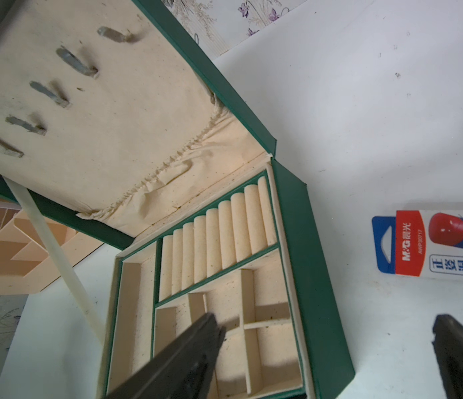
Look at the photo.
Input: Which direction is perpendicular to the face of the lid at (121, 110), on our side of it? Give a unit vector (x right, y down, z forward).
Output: x=-0.18, y=0.69, z=-0.70
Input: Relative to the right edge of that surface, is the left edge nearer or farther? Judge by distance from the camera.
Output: Farther.
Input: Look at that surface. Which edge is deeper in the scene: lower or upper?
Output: Lower.
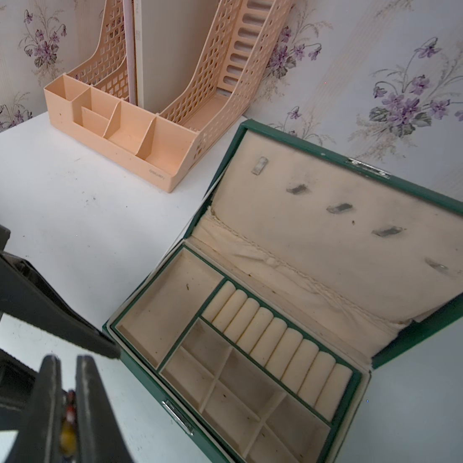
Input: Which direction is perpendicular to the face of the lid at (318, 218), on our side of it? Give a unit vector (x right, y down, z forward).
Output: x=-0.33, y=0.39, z=-0.86
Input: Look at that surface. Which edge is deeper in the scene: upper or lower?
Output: Lower.
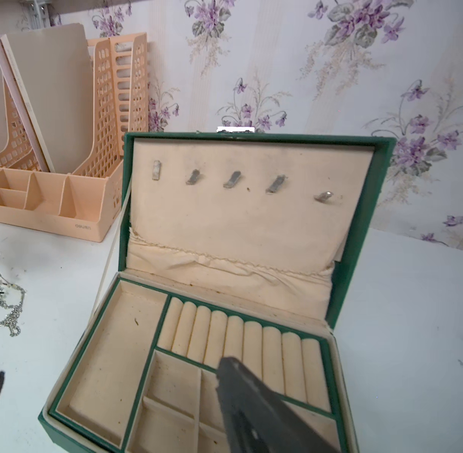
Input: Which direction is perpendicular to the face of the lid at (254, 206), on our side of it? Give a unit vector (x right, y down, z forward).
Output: x=-0.02, y=0.25, z=-0.97
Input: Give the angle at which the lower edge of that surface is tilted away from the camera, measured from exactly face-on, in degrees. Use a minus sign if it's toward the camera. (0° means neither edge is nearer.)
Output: 11
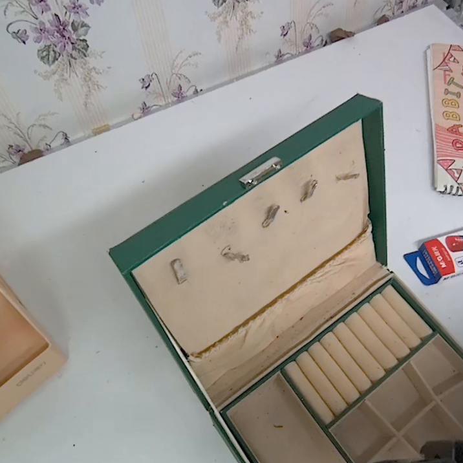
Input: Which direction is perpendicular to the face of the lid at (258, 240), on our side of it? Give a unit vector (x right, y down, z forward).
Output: x=0.52, y=0.41, z=-0.75
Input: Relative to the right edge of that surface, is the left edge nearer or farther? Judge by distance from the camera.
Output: Nearer.
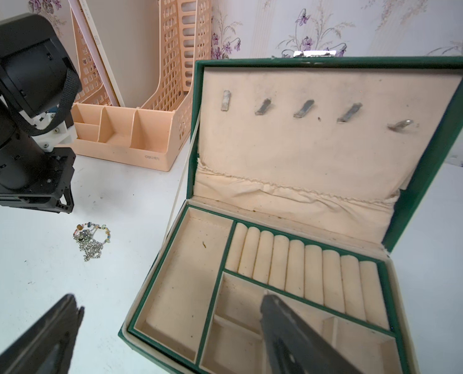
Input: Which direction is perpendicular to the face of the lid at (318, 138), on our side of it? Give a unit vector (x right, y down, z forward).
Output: x=-0.18, y=0.37, z=-0.91
